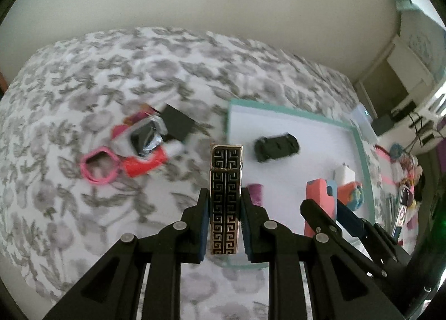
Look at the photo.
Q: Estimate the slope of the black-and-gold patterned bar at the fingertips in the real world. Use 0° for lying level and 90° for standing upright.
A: 23 degrees
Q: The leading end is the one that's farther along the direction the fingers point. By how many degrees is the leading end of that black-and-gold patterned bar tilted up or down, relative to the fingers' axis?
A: up by 74 degrees
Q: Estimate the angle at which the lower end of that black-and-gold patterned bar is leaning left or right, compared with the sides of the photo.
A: right by 1 degree
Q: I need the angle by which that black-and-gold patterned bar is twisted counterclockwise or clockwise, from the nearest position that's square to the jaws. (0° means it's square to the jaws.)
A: counterclockwise by 1 degree
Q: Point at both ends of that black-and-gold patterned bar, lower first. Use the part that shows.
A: (225, 255) and (224, 144)
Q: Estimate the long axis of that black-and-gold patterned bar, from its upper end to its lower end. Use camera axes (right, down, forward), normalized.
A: x=0.01, y=1.00, z=0.05
